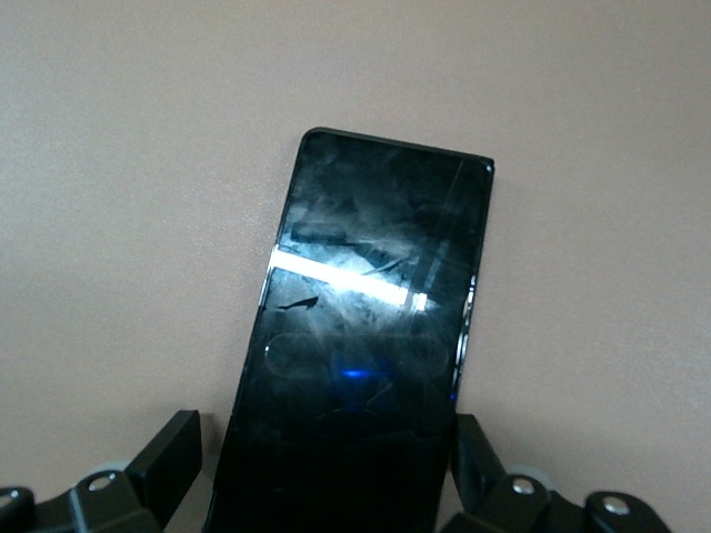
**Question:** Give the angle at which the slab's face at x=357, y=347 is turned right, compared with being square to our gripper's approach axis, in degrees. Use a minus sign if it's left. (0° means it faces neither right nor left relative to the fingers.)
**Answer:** -2

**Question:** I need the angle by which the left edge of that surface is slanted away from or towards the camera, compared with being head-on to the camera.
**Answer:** Away by 2°.

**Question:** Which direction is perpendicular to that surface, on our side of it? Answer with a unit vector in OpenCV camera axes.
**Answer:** x=-0.04, y=-0.18, z=-0.98

